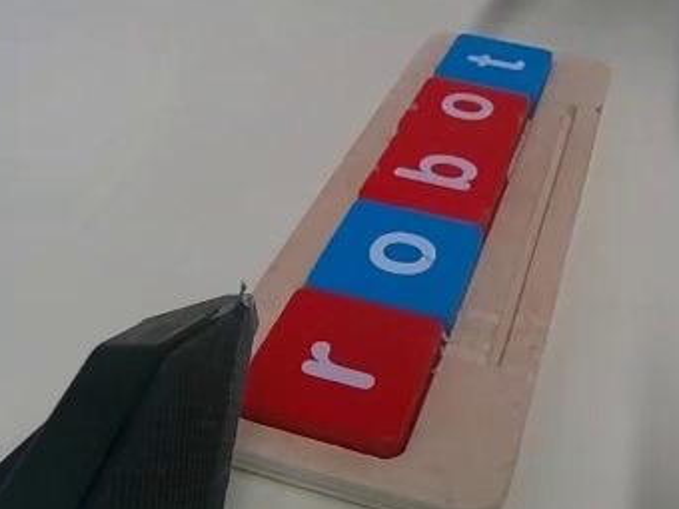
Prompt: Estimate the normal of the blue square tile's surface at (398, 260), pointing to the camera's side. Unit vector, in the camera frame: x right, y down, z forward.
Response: [-0.01, -0.76, -0.65]

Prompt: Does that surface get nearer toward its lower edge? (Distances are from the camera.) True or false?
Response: True

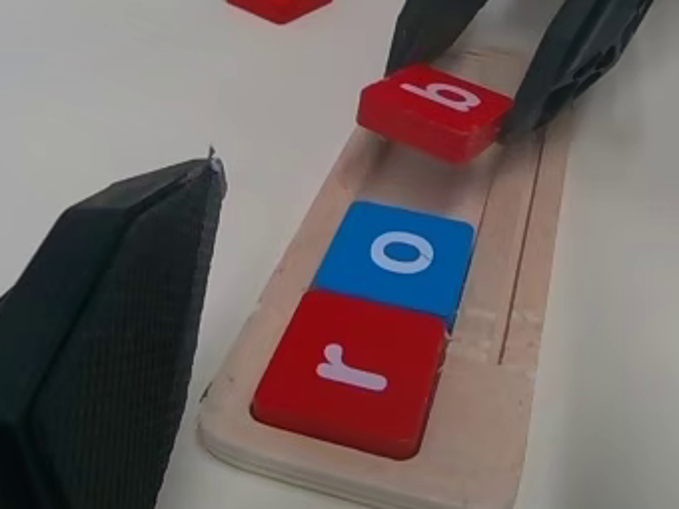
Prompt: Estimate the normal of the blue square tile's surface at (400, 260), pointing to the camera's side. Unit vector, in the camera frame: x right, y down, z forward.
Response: [0.02, -0.73, -0.68]

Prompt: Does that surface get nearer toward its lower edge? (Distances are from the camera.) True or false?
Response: True

